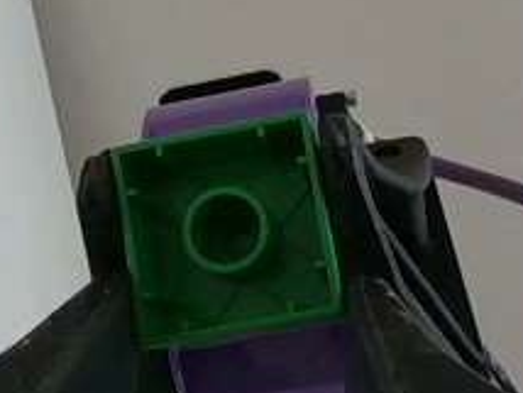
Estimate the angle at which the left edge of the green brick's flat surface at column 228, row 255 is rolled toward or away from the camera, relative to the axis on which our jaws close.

away from the camera by 8 degrees

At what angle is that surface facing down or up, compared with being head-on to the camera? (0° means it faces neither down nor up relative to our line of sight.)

up by 5 degrees

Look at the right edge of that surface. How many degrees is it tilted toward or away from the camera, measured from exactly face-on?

toward the camera by 12 degrees

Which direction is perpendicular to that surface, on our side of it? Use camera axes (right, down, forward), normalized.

[-0.17, -0.14, -0.97]

